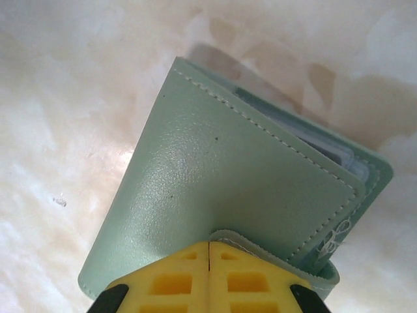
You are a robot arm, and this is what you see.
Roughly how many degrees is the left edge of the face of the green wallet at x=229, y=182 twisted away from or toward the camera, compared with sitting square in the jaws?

13° away.

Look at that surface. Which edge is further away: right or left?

Left.

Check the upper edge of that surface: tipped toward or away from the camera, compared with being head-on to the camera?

Toward.

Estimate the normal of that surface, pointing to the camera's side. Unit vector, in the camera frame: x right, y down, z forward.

(-0.22, 0.21, -0.95)

